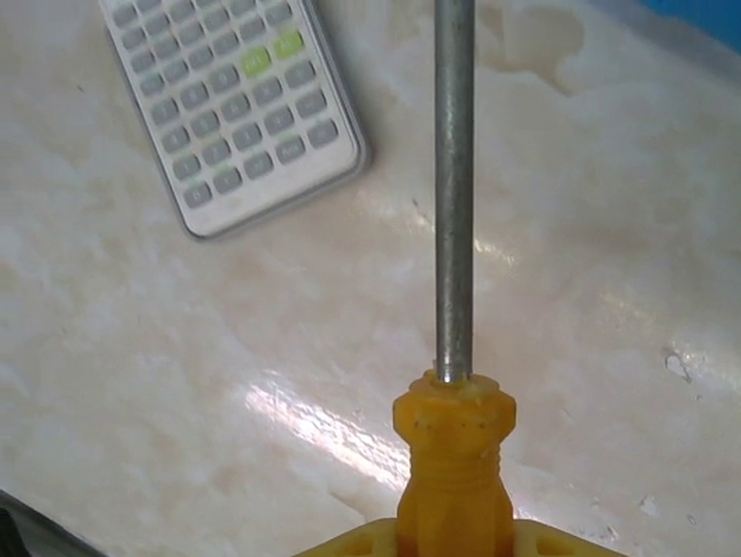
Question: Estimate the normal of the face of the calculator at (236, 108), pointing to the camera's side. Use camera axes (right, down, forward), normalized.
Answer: [-0.31, 0.02, -0.95]

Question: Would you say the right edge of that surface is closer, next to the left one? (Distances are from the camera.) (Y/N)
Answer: Y

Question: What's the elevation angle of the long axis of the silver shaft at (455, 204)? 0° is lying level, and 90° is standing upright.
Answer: 3°

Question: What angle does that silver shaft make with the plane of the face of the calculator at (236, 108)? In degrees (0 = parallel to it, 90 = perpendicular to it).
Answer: 3°

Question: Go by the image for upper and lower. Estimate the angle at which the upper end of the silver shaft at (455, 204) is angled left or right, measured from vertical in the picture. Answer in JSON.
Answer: {"direction": "none", "degrees": 0}

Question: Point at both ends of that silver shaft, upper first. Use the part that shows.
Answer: (456, 0) and (454, 381)

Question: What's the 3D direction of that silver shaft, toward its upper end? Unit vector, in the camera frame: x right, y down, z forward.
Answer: [-0.01, -1.00, -0.06]

